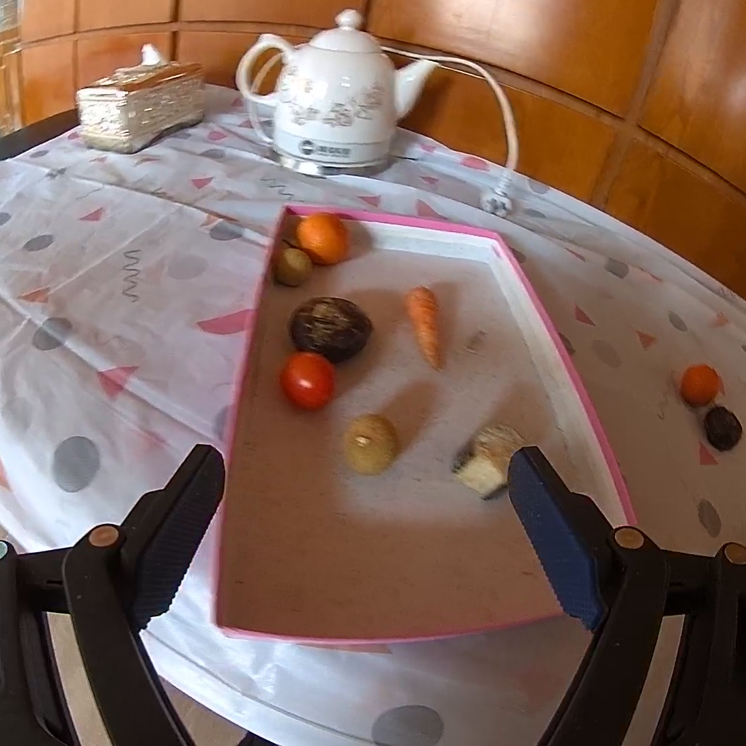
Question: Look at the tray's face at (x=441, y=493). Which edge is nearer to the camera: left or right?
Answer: Left

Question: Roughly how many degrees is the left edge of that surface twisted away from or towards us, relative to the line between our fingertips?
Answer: 9 degrees towards

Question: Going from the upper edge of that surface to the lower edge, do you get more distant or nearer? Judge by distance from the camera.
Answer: Nearer

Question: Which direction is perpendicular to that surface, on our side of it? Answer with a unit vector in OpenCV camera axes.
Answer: [0.18, -0.66, -0.73]

